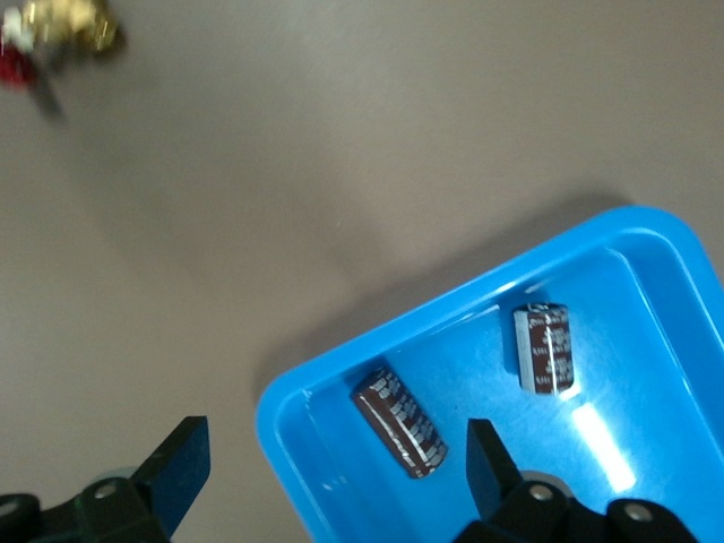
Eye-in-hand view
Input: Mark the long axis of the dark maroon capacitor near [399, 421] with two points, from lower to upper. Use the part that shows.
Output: [433, 470] and [368, 376]
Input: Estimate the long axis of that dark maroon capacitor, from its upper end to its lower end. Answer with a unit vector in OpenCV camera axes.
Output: x=0.56, y=0.83, z=-0.01
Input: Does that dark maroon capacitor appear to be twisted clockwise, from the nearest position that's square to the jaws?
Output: Nope
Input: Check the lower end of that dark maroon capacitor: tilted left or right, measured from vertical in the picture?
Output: Right
